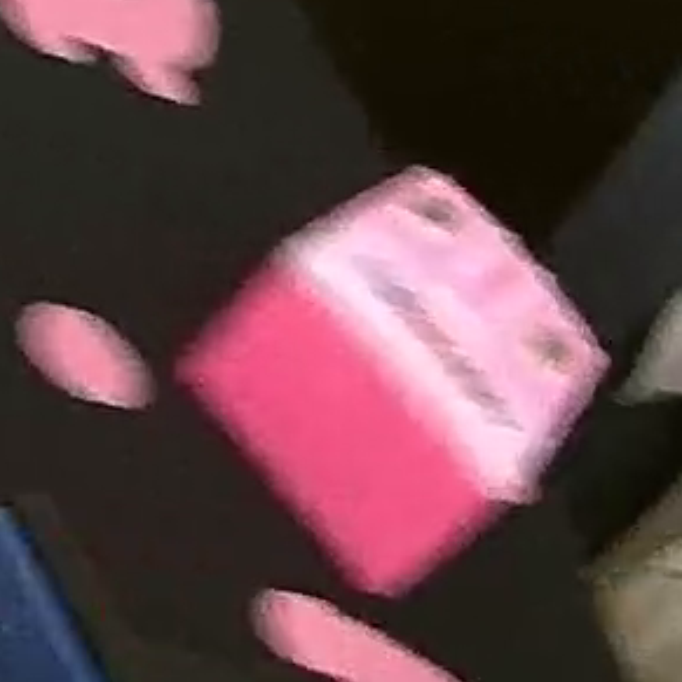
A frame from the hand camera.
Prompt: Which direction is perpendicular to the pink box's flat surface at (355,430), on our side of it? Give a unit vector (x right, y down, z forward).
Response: [-0.36, 0.27, -0.89]

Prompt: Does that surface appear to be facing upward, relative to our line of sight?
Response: No

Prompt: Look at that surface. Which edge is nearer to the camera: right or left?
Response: Right

